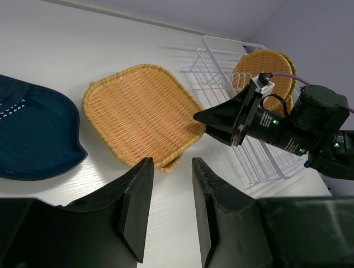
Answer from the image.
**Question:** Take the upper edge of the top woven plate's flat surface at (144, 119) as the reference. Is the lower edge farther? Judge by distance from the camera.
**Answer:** No

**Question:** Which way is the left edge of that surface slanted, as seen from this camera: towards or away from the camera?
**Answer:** Towards the camera

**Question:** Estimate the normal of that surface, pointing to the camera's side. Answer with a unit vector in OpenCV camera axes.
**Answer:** [0.43, -0.53, -0.73]

